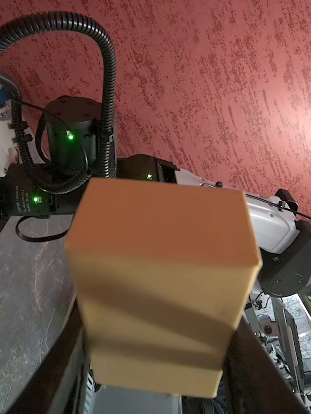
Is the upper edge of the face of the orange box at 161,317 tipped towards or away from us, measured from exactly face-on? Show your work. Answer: Normal (right, down, forward): (-0.08, 0.63, -0.77)
Result: Towards.
